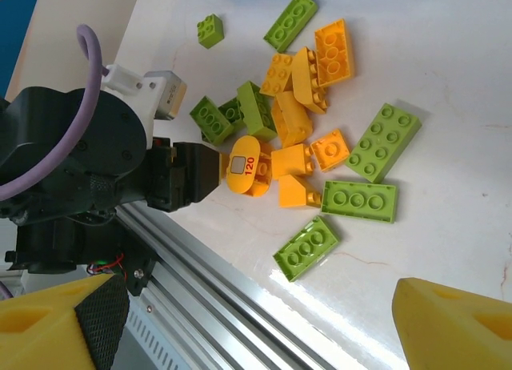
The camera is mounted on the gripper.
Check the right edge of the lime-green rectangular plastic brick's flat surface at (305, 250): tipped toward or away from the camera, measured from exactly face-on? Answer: Toward
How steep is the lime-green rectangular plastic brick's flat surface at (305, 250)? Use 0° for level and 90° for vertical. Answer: 3 deg
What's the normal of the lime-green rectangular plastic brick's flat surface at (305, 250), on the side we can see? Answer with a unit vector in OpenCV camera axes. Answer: (-0.60, -0.19, -0.77)
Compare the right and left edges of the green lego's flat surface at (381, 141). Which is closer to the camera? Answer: The right edge
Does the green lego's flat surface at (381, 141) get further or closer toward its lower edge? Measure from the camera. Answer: Closer
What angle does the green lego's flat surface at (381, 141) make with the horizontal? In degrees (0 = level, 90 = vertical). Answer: 0 deg
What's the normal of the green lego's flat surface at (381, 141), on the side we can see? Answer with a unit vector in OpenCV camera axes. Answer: (-0.58, -0.15, -0.80)
